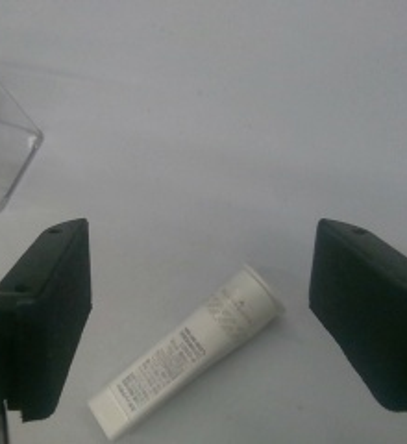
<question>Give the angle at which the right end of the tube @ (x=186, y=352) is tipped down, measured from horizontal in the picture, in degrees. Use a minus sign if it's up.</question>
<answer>-39</answer>
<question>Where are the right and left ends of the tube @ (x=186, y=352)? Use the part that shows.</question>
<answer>(x=269, y=285) and (x=98, y=422)</answer>
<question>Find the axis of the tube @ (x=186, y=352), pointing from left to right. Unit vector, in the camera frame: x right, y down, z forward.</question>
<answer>(0.78, -0.62, 0.10)</answer>
